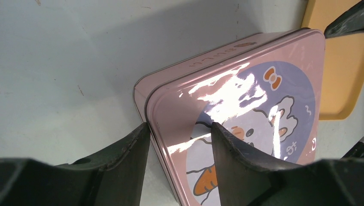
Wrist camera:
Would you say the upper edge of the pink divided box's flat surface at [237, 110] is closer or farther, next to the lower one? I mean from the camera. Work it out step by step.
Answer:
Normal (right, down, forward): (0.40, 0.31, -0.86)
Result: closer
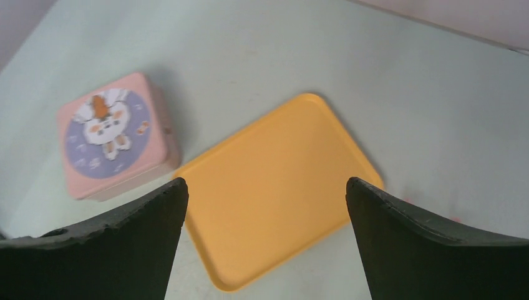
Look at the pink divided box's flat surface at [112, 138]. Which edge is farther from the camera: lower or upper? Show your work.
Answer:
Normal (right, down, forward): (-0.16, -0.26, -0.95)
Result: the upper edge
